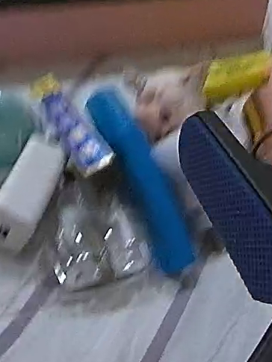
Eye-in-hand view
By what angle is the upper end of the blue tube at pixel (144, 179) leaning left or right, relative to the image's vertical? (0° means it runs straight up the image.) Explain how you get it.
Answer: Ends: upper (99, 89); lower (186, 269)
Result: 26° left
